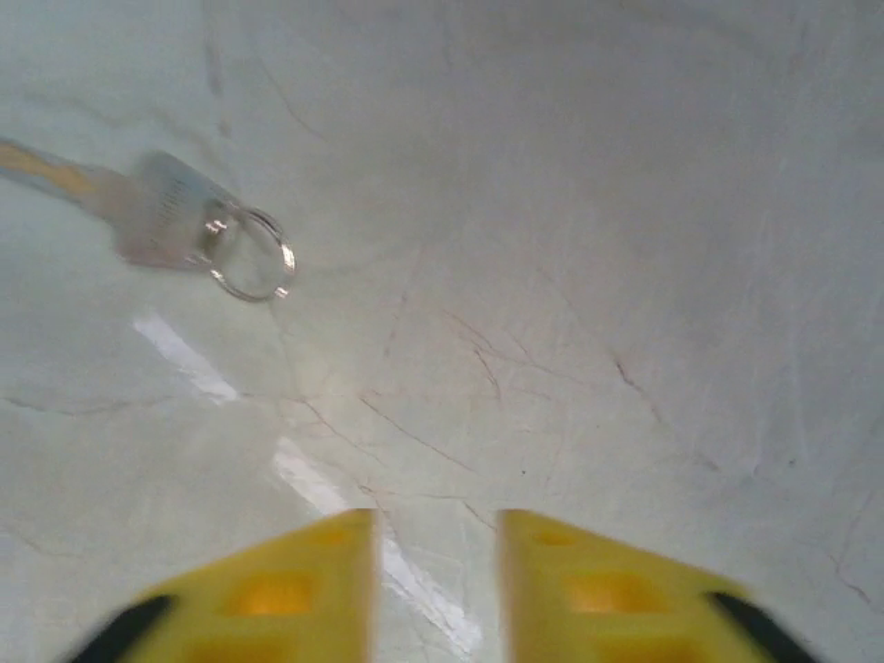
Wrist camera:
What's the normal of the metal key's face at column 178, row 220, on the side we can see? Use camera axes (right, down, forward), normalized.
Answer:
[0.13, 0.23, -0.96]
